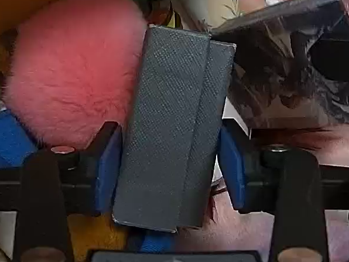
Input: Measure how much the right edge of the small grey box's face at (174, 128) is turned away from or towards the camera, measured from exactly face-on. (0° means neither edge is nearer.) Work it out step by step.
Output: Normal (right, down, forward): (0.04, -0.04, -1.00)
Result: 2 deg away.
